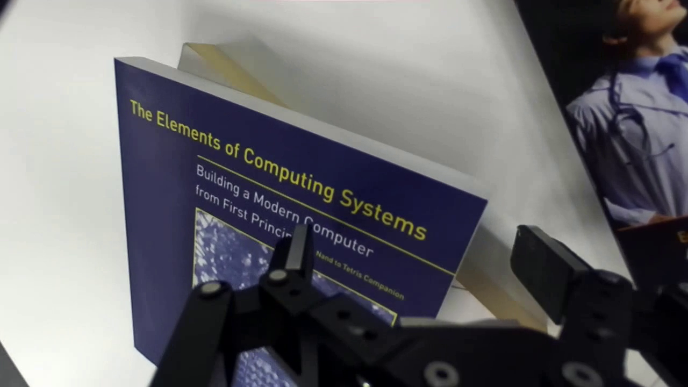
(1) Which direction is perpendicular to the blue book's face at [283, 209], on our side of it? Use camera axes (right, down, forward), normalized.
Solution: x=-0.46, y=0.31, z=-0.83
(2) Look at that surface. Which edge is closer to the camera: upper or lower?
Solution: The upper edge
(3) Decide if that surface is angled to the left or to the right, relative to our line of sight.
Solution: To the left
